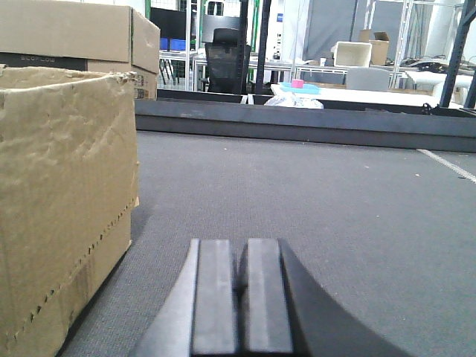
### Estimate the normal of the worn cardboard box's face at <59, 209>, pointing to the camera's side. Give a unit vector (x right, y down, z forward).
(1.00, 0.08, -0.03)

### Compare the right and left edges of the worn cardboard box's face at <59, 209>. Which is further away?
The right edge.

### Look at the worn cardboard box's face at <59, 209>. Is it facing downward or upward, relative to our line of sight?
Downward.

